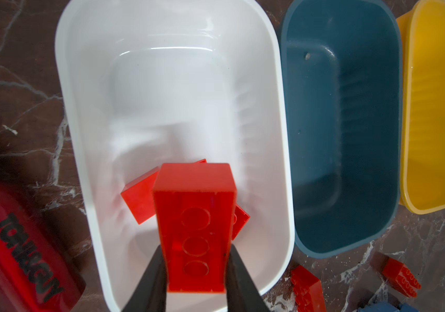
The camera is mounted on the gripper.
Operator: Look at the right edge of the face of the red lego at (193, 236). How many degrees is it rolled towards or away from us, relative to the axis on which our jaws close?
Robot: Towards us by 3°.
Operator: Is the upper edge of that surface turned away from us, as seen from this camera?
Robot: No.
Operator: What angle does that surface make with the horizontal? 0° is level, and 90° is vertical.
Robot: 28°.
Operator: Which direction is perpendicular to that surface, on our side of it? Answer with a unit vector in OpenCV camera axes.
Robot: (0.09, 0.44, -0.90)
